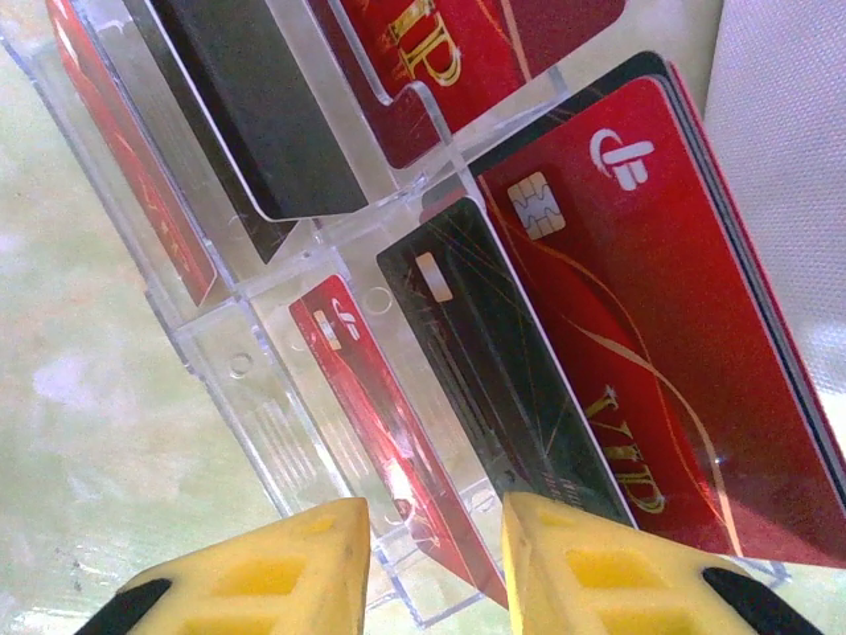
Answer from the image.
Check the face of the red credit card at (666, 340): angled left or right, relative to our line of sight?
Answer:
Left.
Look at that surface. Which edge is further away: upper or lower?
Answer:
The lower edge.
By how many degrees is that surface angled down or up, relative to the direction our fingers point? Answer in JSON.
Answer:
{"direction": "down", "degrees": 6}
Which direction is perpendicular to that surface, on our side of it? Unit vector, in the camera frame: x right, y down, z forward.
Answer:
x=-0.64, y=0.40, z=-0.65
